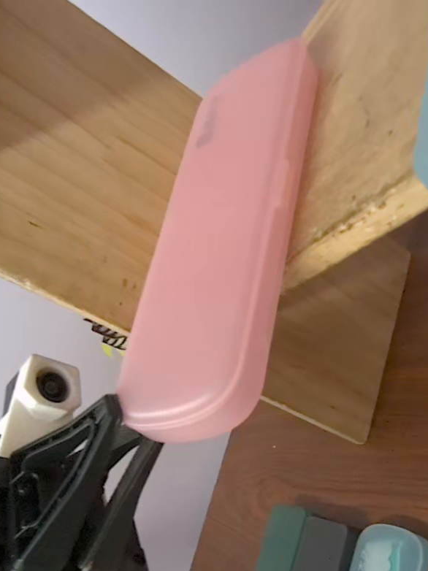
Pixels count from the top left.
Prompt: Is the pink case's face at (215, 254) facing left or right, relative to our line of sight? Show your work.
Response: Normal (right, down, forward): [-0.68, -0.54, -0.50]
Result: Left.

